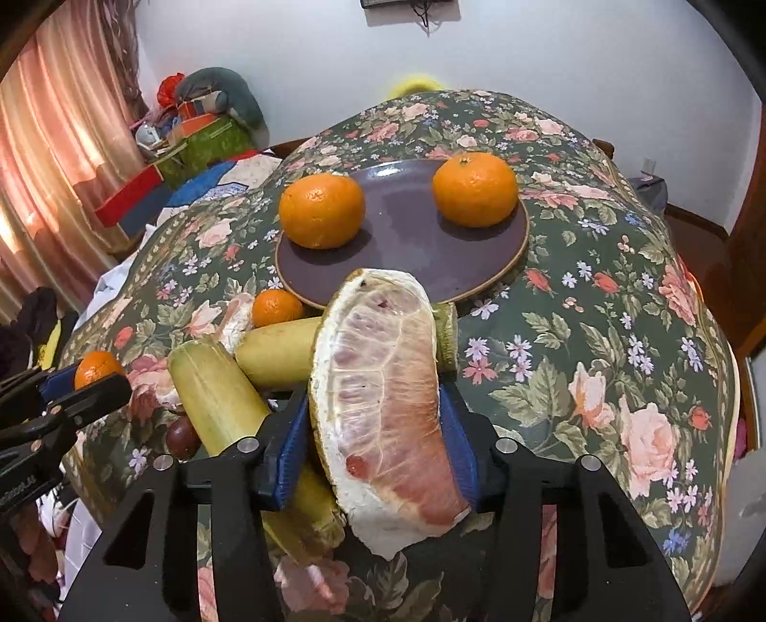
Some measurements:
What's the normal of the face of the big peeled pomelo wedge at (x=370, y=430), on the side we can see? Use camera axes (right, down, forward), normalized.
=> [0.21, -0.39, -0.90]
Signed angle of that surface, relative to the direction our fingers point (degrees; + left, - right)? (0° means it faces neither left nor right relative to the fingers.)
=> -13
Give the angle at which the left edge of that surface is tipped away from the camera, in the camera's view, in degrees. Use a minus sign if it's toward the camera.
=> -10
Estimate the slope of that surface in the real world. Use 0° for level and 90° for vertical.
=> 26°.
